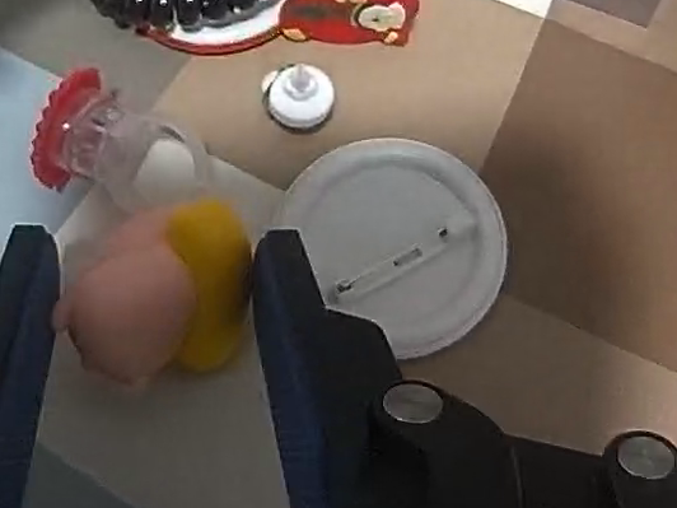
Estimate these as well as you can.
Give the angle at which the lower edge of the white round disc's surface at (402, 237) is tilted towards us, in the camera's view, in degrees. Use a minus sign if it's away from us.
21

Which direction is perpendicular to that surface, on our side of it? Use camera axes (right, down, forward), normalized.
(0.01, -0.34, -0.94)

